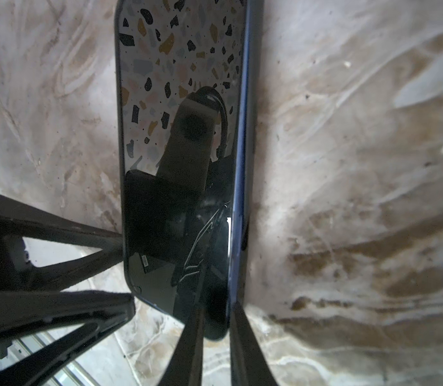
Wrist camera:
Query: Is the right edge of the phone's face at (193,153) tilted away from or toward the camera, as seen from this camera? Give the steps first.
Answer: Normal (right, down, forward): [-0.40, 0.15, -0.90]
Result: toward the camera
